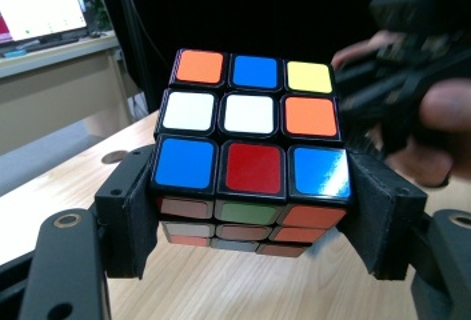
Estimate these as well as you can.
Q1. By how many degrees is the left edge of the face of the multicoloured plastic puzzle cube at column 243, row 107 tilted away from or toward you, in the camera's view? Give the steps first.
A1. Normal (right, down, forward): [0.07, -0.48, -0.88]
Result: 6 degrees toward

